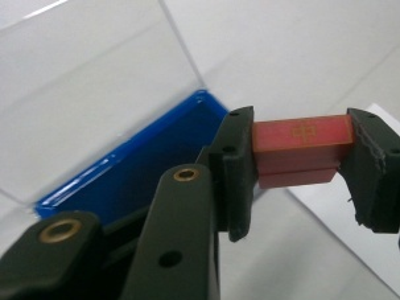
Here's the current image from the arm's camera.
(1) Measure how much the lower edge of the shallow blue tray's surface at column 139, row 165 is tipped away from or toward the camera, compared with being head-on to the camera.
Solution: 24 deg toward
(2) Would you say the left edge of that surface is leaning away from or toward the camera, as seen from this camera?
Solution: away
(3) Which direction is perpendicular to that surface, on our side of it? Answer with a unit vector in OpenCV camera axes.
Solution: (-0.18, -0.43, -0.89)
